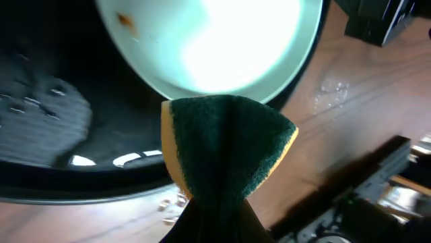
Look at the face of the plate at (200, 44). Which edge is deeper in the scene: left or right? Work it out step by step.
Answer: Normal (right, down, forward): x=0.46, y=0.29, z=-0.84
Result: Right
